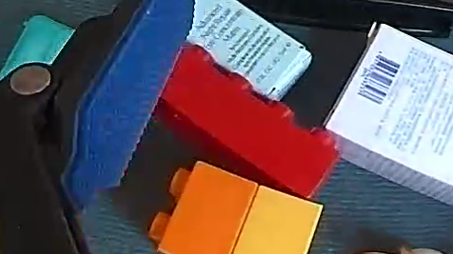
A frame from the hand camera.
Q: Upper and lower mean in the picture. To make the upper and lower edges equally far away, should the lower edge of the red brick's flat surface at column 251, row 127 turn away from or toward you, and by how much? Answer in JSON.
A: {"turn": "away", "degrees": 21}
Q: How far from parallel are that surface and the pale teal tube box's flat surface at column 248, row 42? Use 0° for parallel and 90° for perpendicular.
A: 4°
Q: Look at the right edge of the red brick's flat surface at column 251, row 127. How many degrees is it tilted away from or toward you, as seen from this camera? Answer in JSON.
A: {"direction": "away", "degrees": 3}
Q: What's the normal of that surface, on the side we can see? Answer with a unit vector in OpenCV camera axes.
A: [0.01, -0.36, -0.93]
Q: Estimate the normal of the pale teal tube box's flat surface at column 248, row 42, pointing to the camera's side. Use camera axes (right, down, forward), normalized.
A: [0.00, -0.29, -0.96]
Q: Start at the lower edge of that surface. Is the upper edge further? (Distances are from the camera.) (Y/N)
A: Y
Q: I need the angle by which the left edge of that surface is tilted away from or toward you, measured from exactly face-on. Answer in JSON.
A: {"direction": "toward", "degrees": 3}
